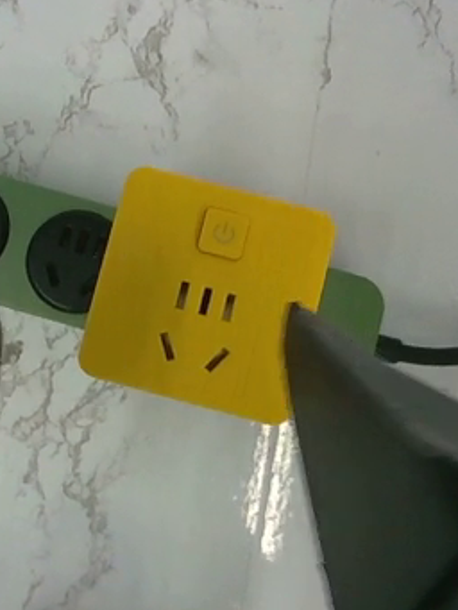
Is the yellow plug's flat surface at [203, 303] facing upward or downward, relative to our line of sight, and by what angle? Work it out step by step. Normal (right, down, forward): x=0.11, y=-0.02, z=-0.99
Result: up by 1 deg
